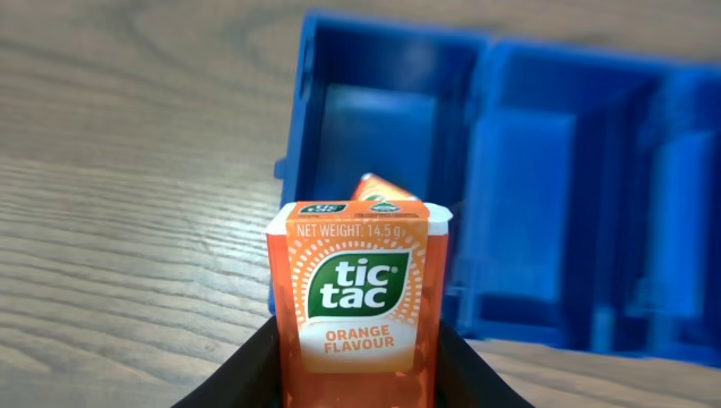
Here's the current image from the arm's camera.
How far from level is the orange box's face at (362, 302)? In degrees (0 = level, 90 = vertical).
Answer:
15°
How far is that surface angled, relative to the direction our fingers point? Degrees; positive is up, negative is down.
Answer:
15
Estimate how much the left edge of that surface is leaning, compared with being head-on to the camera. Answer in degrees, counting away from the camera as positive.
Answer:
-1
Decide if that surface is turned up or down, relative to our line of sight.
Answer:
down
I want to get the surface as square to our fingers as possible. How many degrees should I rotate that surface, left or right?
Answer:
turn it 3° left
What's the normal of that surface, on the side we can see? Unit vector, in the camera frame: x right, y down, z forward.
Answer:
[0.01, 0.20, -0.98]
